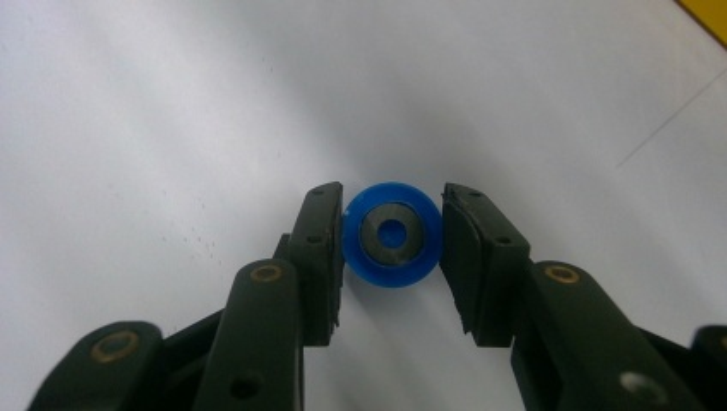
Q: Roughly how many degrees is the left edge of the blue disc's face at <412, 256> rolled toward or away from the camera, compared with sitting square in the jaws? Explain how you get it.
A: Normal (right, down, forward): x=0.05, y=0.00, z=-1.00
Line between the fingertips: x=1.00, y=0.01, z=0.01
Result: 3° toward
